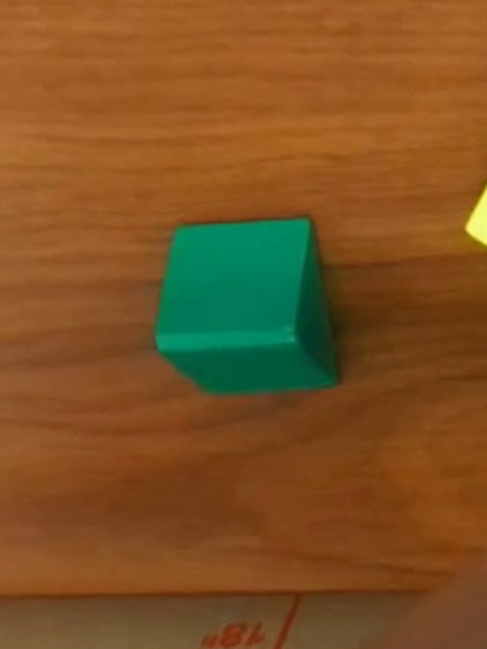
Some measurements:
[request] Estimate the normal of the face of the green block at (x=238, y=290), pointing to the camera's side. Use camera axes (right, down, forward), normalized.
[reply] (-0.40, -0.45, -0.80)
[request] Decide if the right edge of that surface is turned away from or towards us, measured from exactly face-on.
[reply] towards
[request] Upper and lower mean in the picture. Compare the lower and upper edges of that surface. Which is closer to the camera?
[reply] lower
